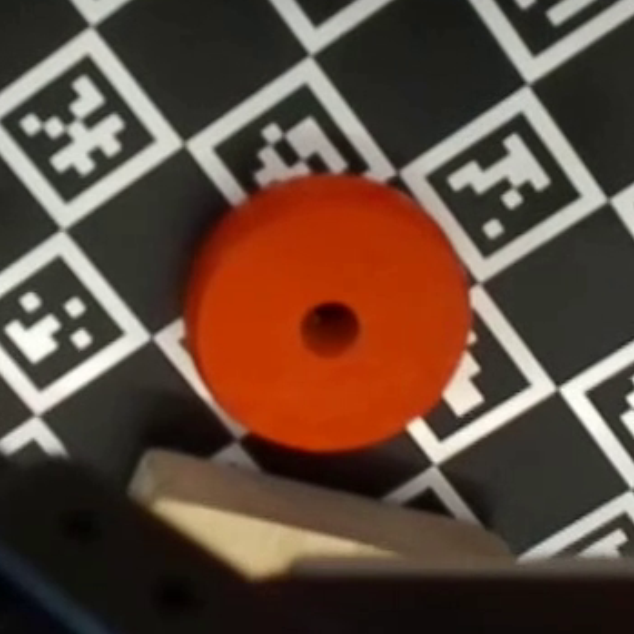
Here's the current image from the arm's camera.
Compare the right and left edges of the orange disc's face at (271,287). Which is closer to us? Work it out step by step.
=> Normal (right, down, forward): (0.16, 0.43, -0.89)
Result: The left edge.
